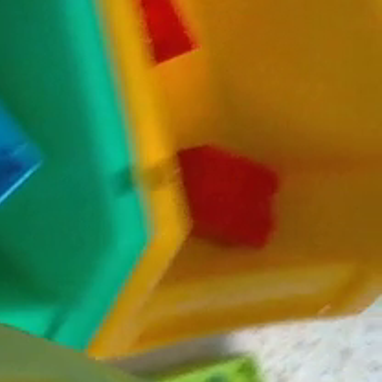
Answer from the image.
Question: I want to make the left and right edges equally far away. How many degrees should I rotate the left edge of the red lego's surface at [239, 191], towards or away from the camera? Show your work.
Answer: Normal (right, down, forward): x=0.57, y=-0.11, z=-0.81
Result: Turn it 38° away from the camera

